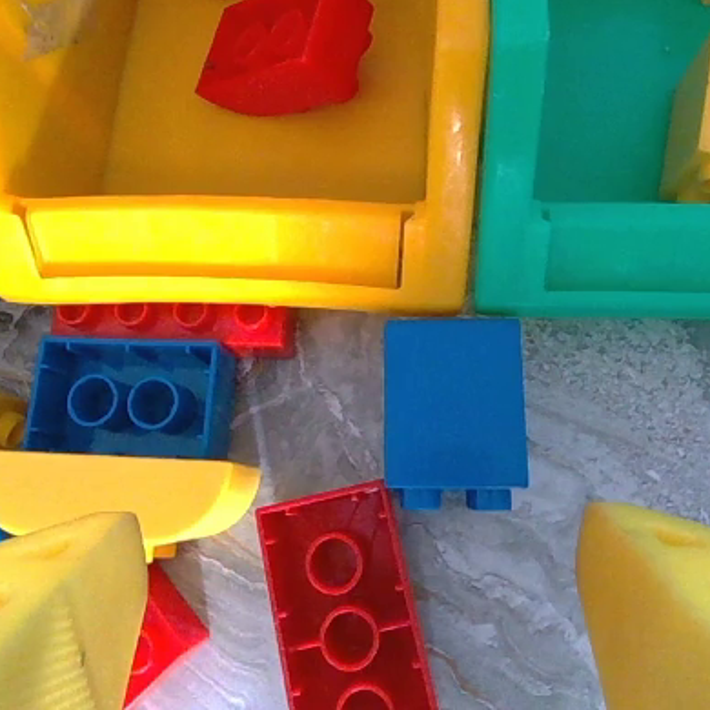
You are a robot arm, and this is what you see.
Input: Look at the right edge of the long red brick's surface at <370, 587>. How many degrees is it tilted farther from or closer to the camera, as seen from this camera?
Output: Closer by 5 degrees.
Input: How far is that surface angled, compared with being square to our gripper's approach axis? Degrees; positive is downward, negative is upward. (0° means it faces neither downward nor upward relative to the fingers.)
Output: -44
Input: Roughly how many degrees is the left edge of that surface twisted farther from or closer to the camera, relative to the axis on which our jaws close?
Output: Farther by 5 degrees.
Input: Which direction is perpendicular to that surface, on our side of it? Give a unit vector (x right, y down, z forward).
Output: x=-0.10, y=-0.20, z=-0.97
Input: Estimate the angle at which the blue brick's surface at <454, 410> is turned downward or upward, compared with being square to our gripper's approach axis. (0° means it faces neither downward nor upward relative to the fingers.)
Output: Up by 42 degrees.
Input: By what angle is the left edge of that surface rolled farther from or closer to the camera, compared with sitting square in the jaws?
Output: Farther by 5 degrees.
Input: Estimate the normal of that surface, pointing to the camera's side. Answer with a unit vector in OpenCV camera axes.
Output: x=-0.09, y=-0.18, z=-0.98
